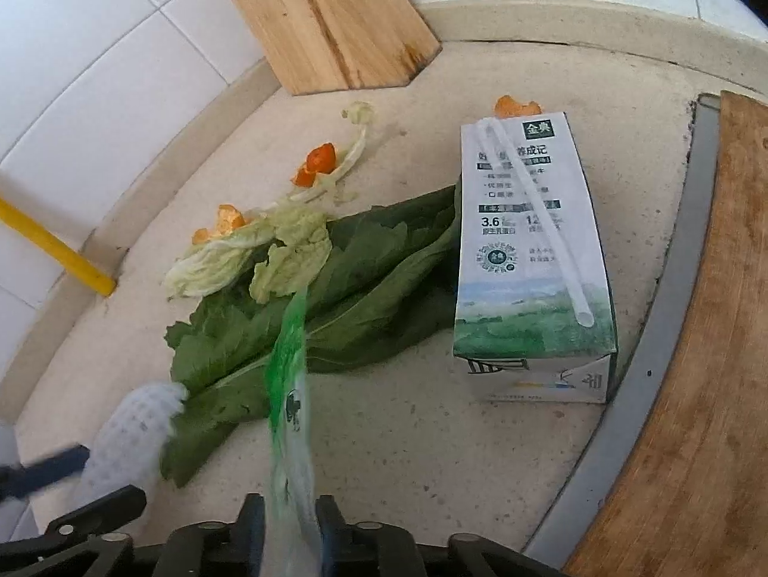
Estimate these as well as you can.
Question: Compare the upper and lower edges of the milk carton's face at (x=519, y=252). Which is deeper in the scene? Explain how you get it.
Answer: Normal (right, down, forward): x=-0.39, y=-0.58, z=-0.71
Result: upper

